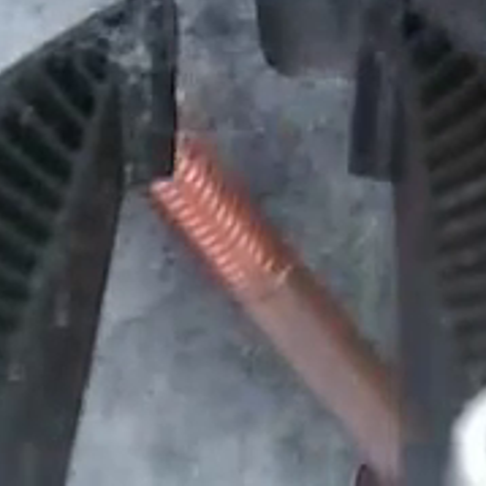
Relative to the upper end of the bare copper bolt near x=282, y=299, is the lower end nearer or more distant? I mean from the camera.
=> more distant
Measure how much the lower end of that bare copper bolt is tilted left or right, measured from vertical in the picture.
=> 39° right
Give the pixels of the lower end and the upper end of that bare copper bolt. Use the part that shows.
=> x=412, y=458 and x=162, y=152
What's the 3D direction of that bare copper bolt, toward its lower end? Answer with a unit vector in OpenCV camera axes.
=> [0.56, 0.65, 0.51]
